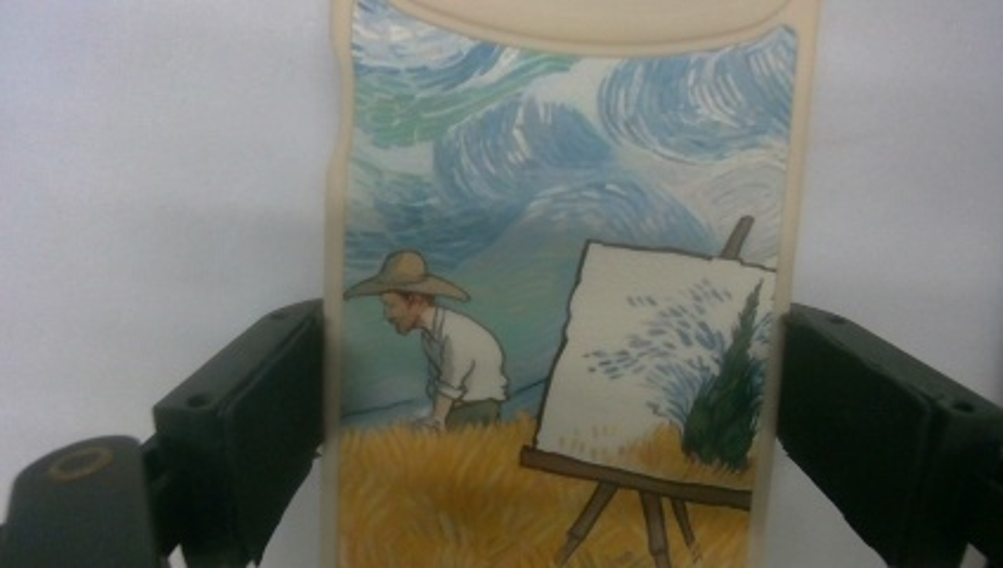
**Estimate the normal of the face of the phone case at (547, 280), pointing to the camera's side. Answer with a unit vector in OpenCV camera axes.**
x=0.02, y=0.03, z=-1.00

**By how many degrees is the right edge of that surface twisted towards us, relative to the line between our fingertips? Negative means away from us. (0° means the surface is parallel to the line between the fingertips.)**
-1

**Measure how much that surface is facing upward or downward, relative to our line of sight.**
Downward by 2°

